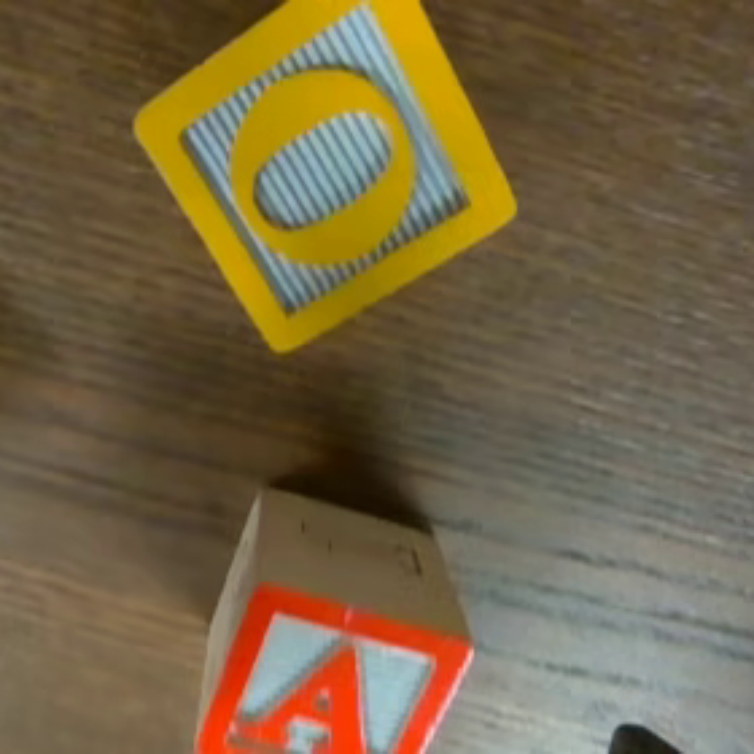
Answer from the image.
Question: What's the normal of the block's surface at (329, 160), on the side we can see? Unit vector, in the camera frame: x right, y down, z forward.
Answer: (0.09, 0.31, -0.95)

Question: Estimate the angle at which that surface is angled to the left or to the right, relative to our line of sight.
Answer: To the right by 3 degrees.

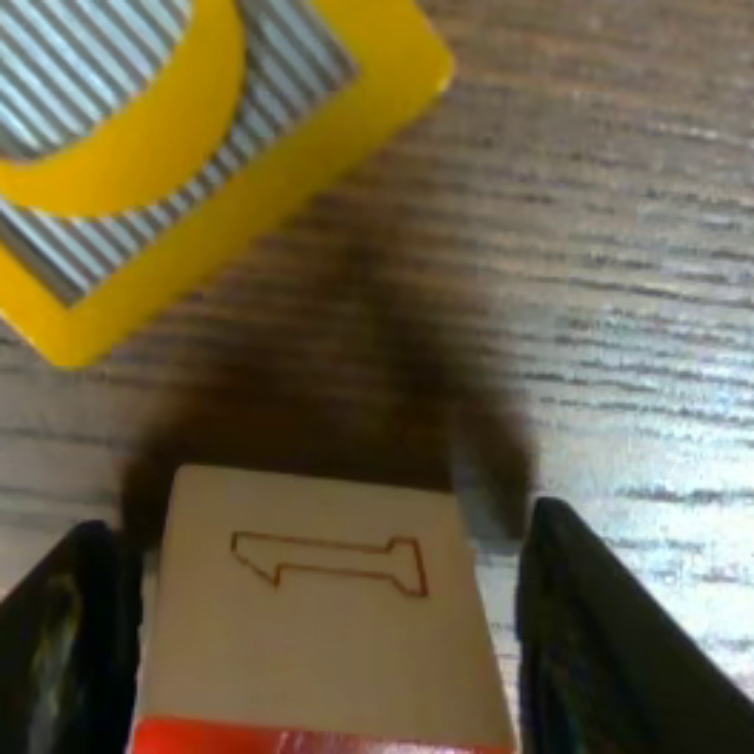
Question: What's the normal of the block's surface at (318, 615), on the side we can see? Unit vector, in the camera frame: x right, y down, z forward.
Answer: (0.18, -0.82, -0.54)

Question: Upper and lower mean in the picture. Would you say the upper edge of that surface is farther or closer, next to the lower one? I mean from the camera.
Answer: Farther.

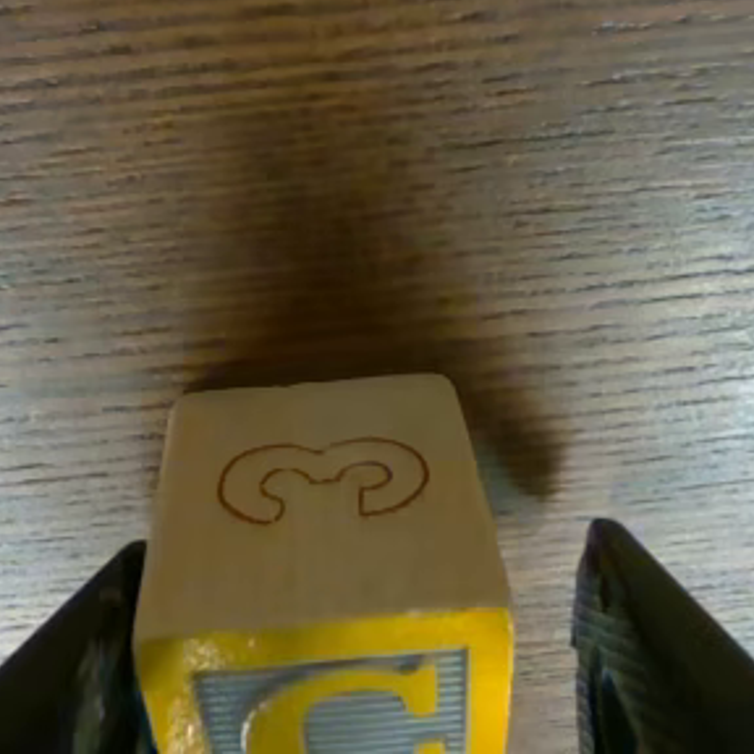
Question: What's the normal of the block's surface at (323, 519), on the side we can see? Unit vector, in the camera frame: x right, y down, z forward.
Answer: (-0.02, -0.71, -0.70)

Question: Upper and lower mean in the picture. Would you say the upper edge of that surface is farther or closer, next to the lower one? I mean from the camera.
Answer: Farther.

